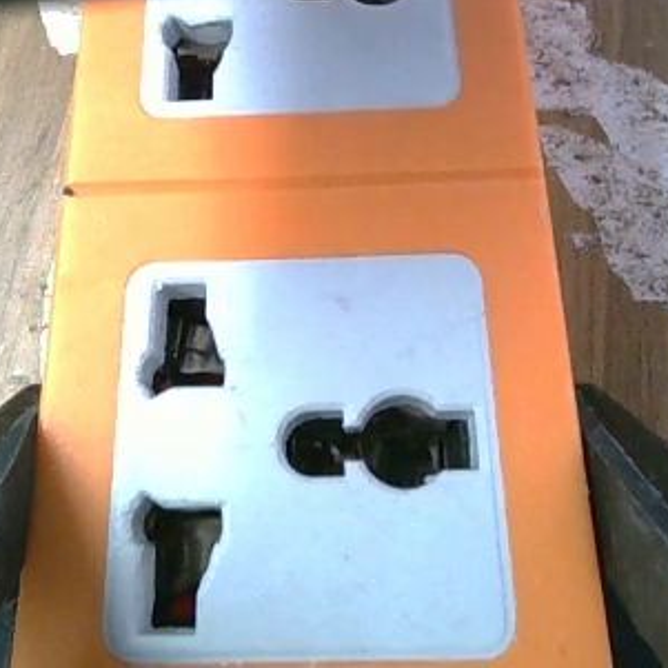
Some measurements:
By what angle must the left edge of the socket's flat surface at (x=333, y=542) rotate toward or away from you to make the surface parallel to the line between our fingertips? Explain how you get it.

Normal (right, down, forward): x=-0.05, y=-0.22, z=-0.97
Line between the fingertips: x=1.00, y=-0.01, z=0.02
Result: Turn it 4° toward me

